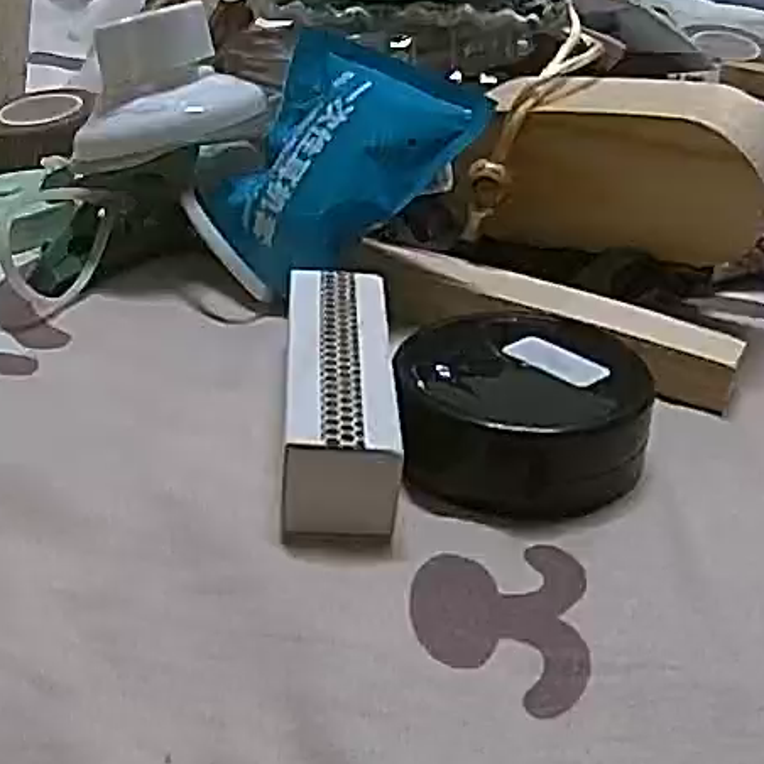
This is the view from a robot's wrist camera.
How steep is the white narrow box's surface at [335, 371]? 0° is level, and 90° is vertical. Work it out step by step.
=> Normal (right, down, forward): [0.10, -0.85, -0.52]
Up: [0.02, -0.85, -0.53]
Result: 4 degrees.
